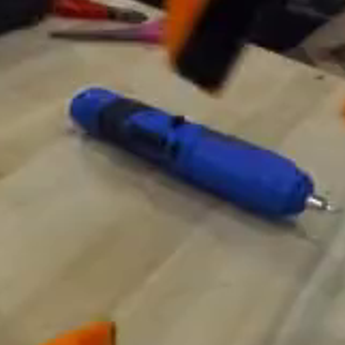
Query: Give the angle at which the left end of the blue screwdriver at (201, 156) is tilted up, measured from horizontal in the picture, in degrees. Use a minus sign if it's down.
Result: 24
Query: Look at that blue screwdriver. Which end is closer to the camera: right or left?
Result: Right.
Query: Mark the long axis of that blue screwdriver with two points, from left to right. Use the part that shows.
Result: (72, 100) and (331, 212)
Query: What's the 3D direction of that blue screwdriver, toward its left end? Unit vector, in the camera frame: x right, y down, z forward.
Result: x=-0.85, y=-0.38, z=0.35
